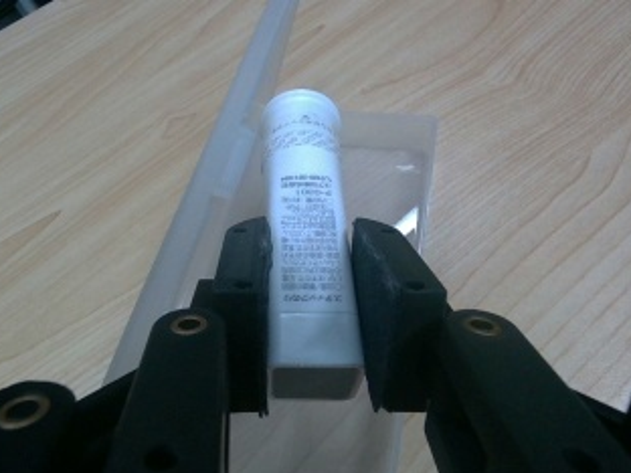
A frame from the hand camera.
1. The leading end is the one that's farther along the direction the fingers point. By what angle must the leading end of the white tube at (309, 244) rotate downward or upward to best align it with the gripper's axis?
turn it 45° down
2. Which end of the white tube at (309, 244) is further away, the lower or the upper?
upper
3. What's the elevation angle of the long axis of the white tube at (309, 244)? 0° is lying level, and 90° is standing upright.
3°
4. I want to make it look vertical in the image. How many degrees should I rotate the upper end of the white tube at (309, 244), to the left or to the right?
turn it 4° right
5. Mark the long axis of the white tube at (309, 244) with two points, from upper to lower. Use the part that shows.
(297, 89) and (321, 400)
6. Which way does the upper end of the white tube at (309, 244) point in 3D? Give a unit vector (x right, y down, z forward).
(-0.08, -0.88, 0.46)
